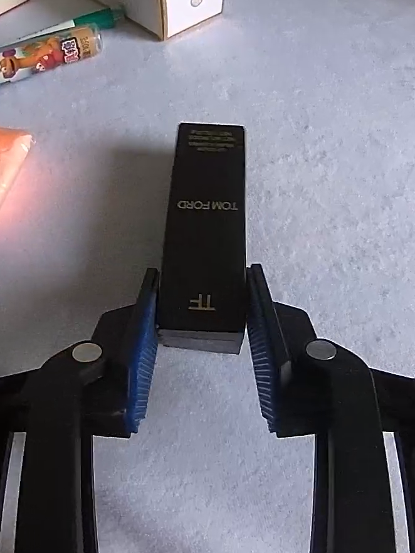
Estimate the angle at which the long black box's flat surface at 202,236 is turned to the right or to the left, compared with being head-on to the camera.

0 degrees

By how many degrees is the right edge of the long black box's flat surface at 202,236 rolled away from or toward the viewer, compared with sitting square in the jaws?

0 degrees

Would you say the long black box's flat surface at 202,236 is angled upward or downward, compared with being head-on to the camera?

up

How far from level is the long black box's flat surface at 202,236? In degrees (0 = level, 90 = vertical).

1 degree

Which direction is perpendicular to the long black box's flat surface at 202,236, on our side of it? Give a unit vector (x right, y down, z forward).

(0.02, -0.36, -0.93)

